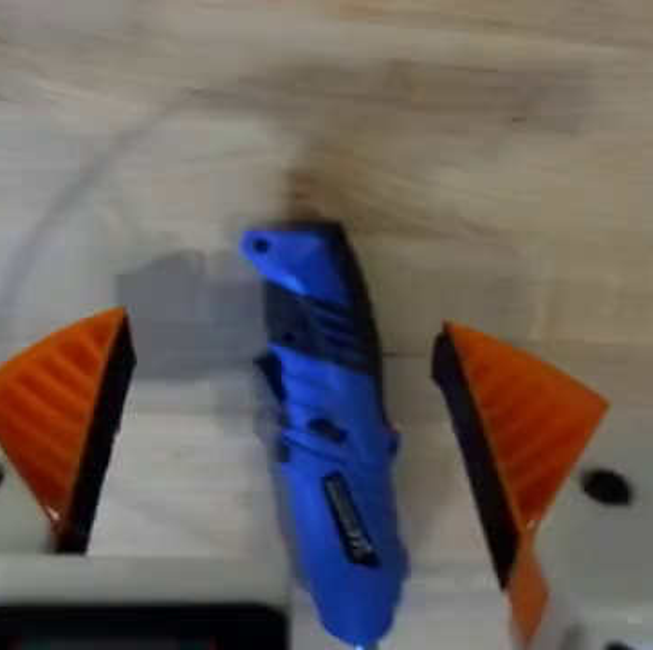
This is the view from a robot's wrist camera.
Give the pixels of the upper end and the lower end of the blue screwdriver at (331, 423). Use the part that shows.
(302, 221) and (363, 648)
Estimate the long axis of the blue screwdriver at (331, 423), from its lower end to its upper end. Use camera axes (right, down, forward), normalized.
(-0.14, -0.97, -0.18)
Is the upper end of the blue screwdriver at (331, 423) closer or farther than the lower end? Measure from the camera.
Closer.
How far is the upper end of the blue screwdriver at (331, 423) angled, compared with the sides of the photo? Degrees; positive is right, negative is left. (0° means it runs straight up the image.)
-8
